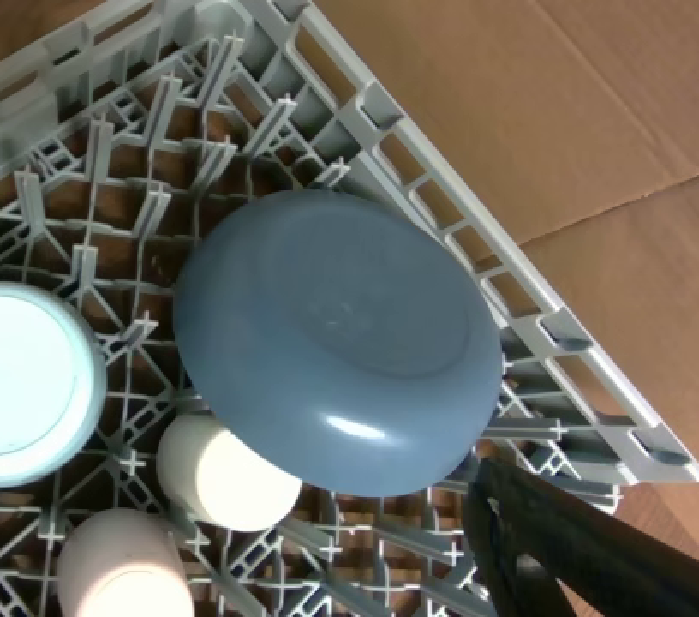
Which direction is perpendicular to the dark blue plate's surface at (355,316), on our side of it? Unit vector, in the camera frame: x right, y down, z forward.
x=0.45, y=-0.52, z=-0.73
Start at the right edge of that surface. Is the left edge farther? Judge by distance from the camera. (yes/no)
No
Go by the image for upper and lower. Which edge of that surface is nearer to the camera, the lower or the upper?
Lower
